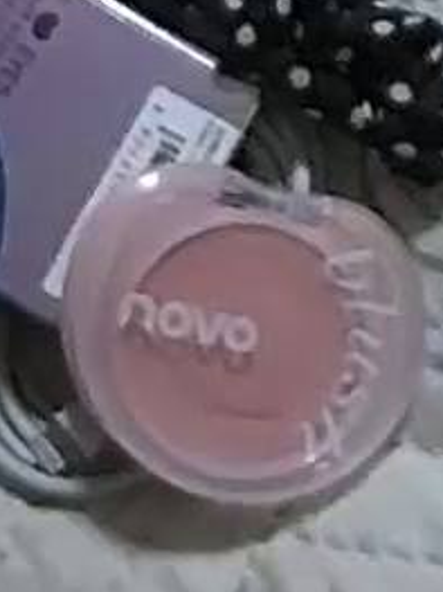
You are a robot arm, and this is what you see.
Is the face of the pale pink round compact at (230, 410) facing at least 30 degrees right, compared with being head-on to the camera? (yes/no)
No

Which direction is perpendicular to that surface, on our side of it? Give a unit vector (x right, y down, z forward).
(0.25, 0.03, -0.97)

